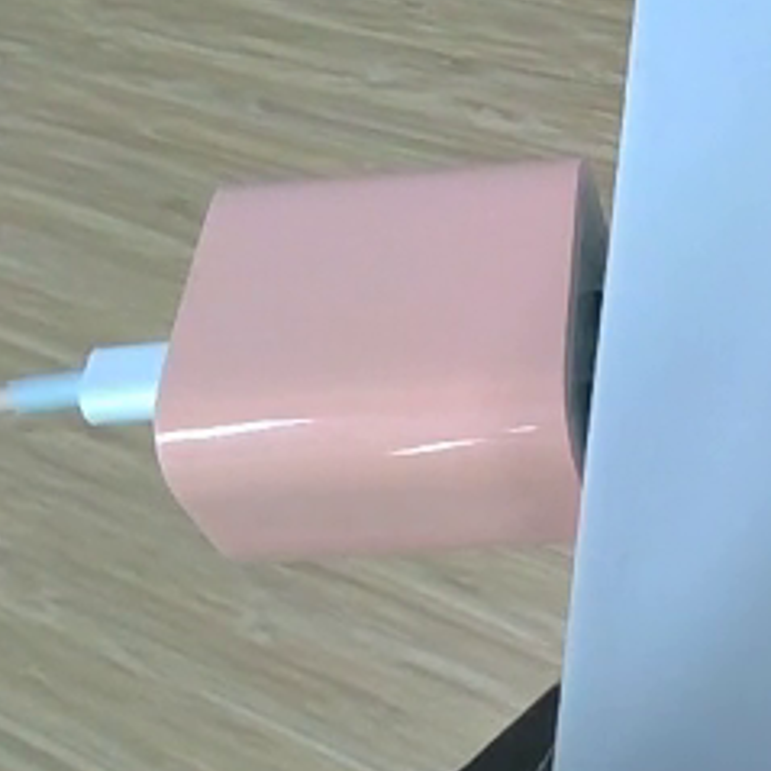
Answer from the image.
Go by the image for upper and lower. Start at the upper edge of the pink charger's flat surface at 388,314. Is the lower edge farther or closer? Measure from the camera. Closer.
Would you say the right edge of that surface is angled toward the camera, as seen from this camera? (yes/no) Yes.
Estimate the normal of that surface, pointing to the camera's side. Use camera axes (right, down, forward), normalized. [-0.32, -0.59, -0.74]
